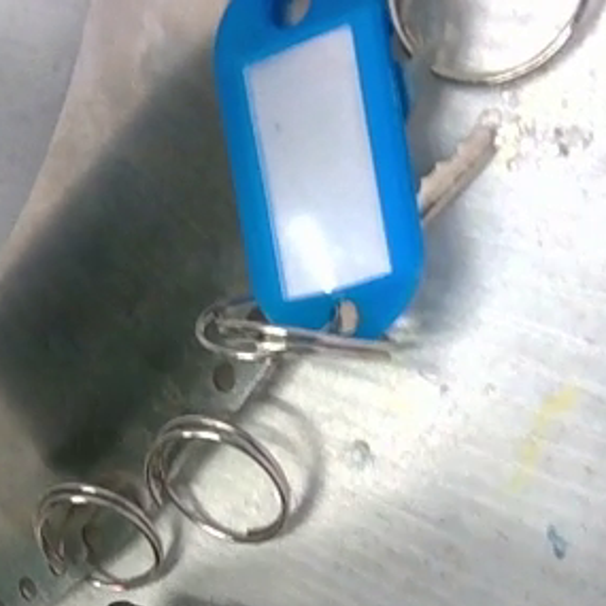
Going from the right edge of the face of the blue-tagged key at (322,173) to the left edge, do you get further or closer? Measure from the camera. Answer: further
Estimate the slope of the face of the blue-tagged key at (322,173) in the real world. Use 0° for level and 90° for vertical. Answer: 7 degrees
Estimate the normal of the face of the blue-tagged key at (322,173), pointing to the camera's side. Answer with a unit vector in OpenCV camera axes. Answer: (-0.36, -0.06, -0.93)
